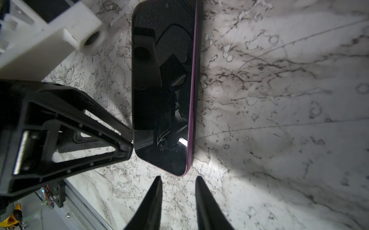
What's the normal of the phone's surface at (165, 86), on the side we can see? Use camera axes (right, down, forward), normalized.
(-0.42, 0.16, -0.89)
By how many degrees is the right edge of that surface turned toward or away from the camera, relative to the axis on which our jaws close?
Toward by 28 deg.
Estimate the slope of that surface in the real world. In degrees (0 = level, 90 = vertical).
1 deg.
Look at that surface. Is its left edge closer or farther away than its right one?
Farther away.
